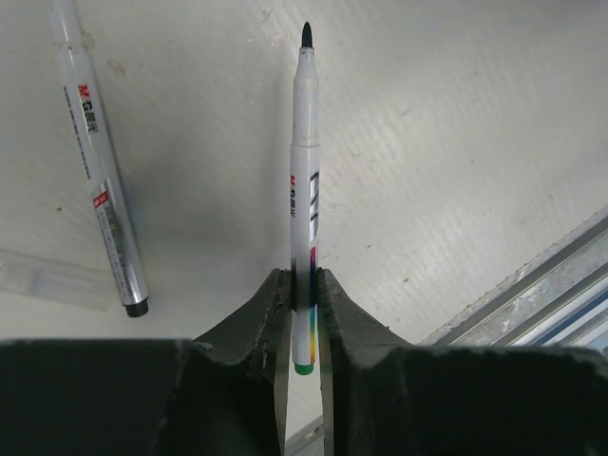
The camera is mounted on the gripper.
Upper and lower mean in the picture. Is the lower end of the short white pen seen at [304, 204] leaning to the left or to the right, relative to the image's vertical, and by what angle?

Left by 1 deg.

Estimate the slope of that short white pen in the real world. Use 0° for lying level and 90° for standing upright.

3 deg.

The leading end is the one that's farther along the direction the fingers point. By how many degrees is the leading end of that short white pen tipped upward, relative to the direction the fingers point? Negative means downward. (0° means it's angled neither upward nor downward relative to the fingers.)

60

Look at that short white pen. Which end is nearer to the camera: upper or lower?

Upper.

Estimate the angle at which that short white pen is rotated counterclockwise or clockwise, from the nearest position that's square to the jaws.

CW by 1 deg.

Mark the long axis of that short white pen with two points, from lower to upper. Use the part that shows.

[302, 374] and [306, 23]

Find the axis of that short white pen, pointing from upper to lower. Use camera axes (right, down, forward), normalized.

x=-0.01, y=0.94, z=0.33

